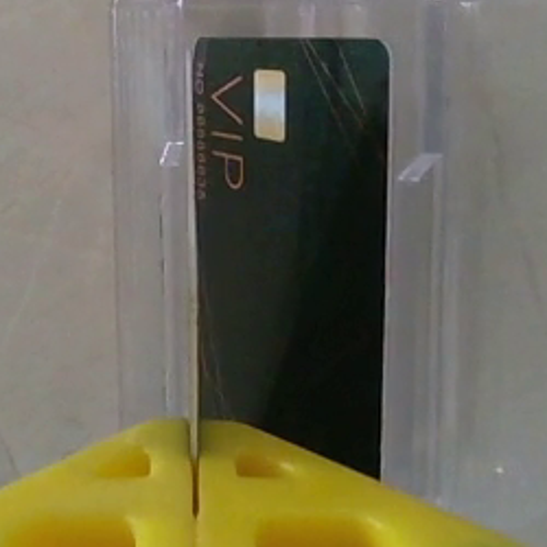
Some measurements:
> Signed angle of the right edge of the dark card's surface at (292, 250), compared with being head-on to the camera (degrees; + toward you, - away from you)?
-4
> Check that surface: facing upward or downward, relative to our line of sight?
downward
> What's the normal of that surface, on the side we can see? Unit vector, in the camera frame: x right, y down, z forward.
(0.05, 0.24, -0.97)
